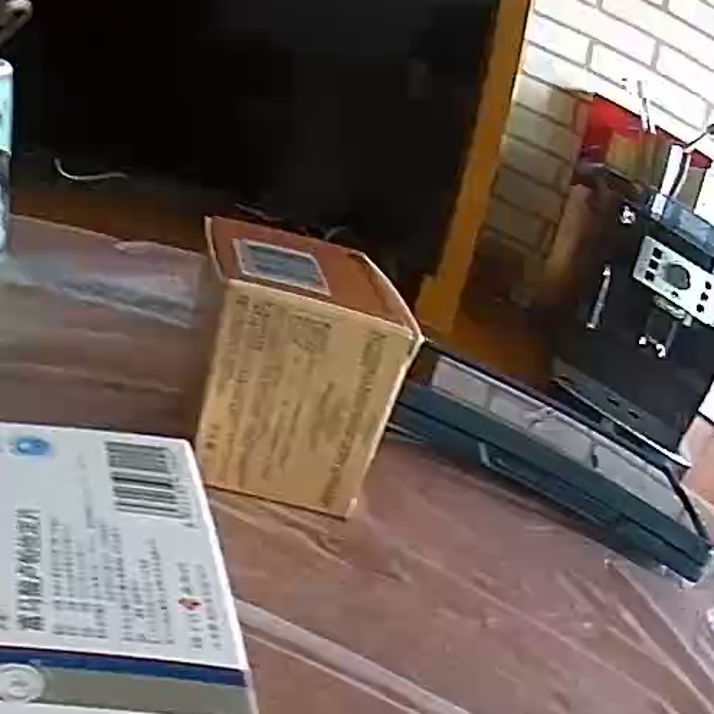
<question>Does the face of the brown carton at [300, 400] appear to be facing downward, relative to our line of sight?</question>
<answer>yes</answer>
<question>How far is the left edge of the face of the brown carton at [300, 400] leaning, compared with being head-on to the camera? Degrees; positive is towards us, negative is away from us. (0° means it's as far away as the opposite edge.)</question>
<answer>5</answer>
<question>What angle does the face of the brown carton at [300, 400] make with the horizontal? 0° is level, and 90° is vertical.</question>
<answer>89 degrees</answer>
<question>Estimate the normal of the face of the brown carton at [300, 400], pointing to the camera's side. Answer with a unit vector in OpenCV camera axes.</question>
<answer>x=0.13, y=0.39, z=-0.91</answer>
